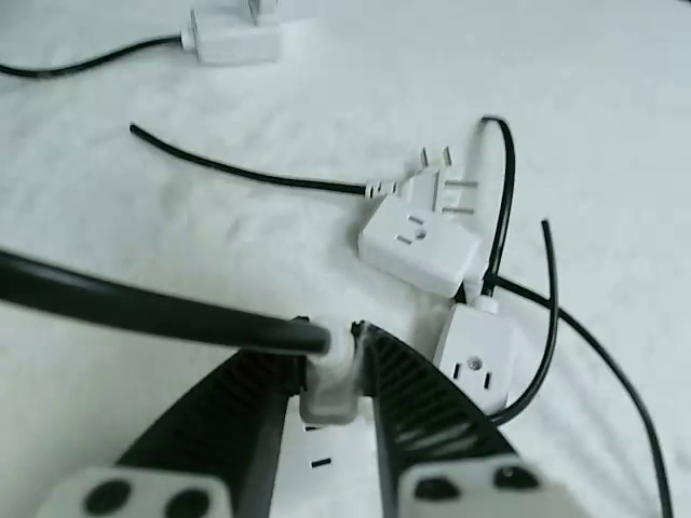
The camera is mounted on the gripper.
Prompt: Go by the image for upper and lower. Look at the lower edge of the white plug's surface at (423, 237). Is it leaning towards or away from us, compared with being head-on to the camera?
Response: towards

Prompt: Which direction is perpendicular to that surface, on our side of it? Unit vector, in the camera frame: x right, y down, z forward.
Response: (0.02, -0.51, -0.86)

